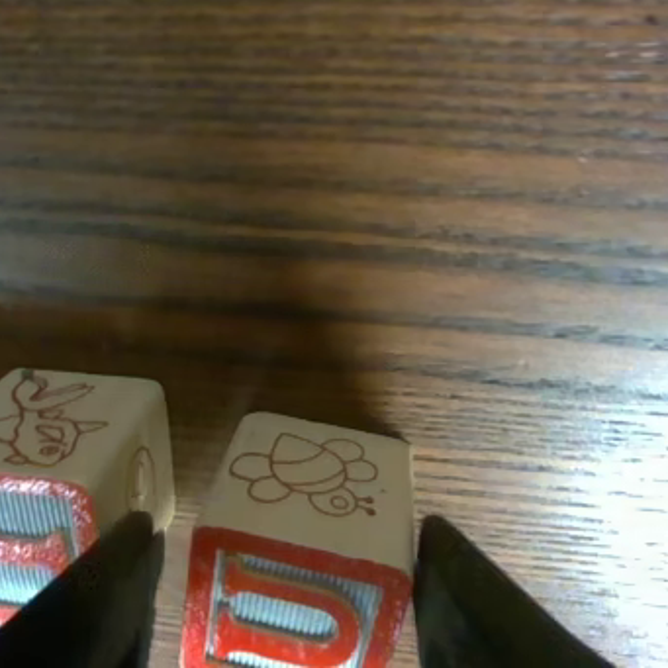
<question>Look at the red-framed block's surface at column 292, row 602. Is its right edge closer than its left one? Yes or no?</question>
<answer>Yes</answer>
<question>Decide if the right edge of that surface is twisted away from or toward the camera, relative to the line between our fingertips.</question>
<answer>Toward</answer>
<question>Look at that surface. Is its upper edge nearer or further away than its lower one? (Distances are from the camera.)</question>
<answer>Nearer</answer>
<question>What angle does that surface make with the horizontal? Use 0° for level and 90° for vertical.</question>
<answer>6 degrees</answer>
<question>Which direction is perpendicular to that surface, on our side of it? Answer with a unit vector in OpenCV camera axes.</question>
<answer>(-0.11, 0.28, -0.95)</answer>
